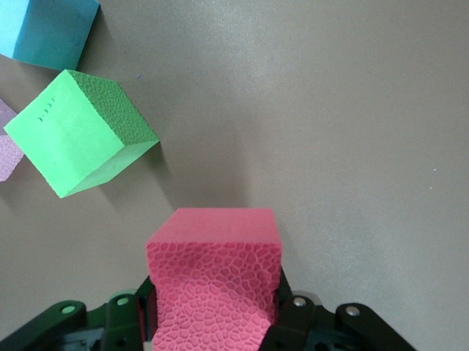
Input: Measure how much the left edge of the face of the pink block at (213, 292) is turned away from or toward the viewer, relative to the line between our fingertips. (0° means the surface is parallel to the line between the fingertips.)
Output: Away from the viewer by 2°
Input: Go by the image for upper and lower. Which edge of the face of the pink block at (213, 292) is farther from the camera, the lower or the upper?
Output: The lower edge
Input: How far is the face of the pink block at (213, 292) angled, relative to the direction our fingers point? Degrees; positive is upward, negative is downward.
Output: -4
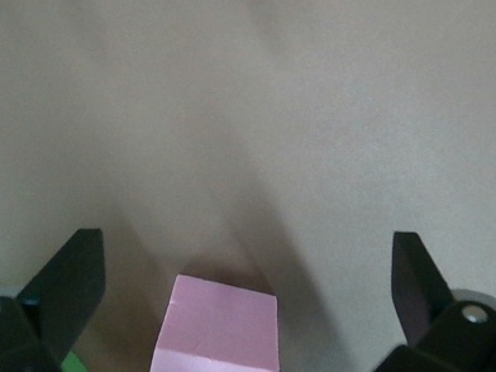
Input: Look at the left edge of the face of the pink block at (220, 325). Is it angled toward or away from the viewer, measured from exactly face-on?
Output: Toward the viewer
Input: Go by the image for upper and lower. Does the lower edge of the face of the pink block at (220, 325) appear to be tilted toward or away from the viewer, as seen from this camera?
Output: Toward the viewer
